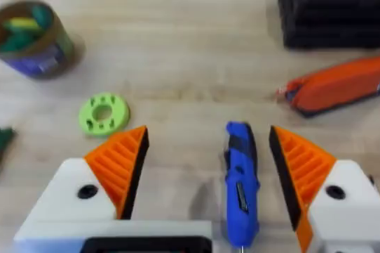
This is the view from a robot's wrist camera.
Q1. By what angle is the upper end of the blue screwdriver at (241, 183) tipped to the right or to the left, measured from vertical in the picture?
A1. 2° left

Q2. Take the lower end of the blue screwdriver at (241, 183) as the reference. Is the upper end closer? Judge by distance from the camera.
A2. Nope

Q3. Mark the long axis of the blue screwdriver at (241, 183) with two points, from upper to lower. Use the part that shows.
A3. (239, 121) and (244, 252)

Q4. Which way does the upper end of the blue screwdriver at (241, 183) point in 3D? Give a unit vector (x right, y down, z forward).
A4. [0.05, -0.91, 0.42]

